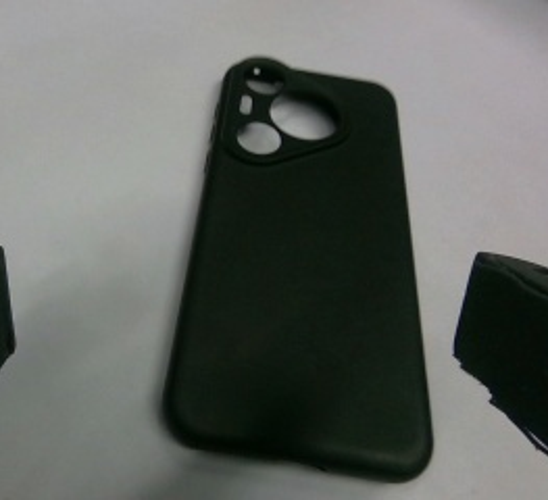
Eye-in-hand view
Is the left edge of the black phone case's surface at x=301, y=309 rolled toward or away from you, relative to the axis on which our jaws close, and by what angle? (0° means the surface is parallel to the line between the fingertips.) toward me by 4 degrees
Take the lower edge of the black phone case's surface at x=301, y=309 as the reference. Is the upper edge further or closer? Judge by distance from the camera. further
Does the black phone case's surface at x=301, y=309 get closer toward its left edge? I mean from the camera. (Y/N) Y
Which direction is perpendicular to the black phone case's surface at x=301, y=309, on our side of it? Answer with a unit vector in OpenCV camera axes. x=0.22, y=-0.51, z=-0.83
